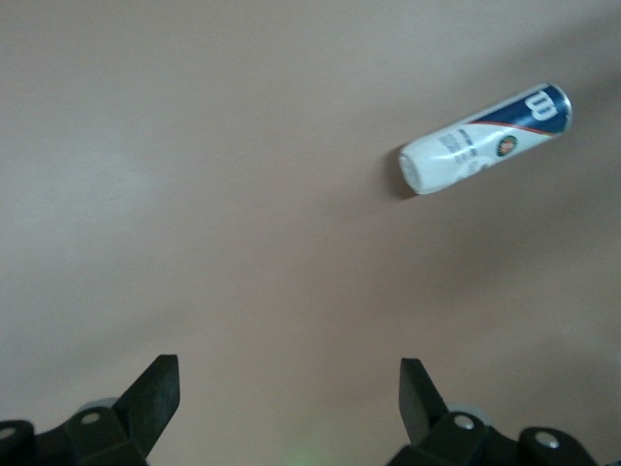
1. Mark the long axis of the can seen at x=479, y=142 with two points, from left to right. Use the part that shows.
x=403, y=176 and x=570, y=101
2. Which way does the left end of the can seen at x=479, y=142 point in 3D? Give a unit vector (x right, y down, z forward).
(-0.91, 0.41, 0.00)
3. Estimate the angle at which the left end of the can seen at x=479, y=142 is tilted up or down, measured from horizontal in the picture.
Down by 24°.
